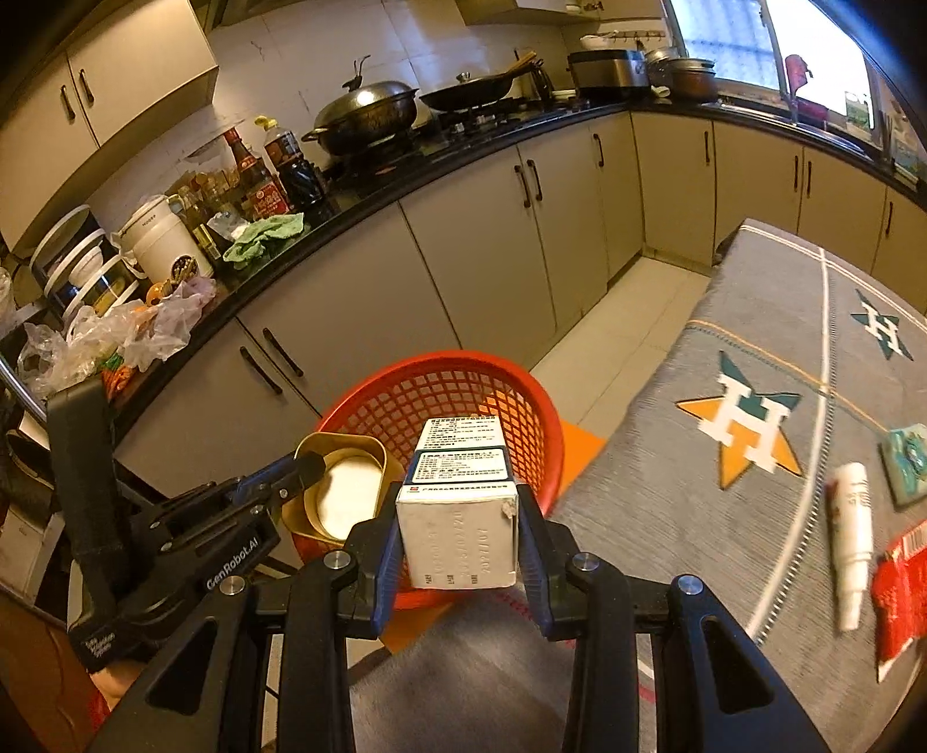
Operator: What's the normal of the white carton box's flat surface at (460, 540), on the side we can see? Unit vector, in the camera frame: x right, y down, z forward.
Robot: x=-0.04, y=0.13, z=-0.99
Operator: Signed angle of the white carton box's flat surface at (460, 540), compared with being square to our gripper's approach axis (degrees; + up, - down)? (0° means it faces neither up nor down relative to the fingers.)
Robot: 3
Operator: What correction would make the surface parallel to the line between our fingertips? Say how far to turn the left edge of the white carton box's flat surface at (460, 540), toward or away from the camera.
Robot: Turn it 3° toward the camera
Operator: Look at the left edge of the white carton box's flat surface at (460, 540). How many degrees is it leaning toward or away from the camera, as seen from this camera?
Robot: 3° away
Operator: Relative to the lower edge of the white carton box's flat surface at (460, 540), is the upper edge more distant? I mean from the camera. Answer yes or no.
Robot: No
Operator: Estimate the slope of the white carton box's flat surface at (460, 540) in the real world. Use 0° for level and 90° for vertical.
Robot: 53°
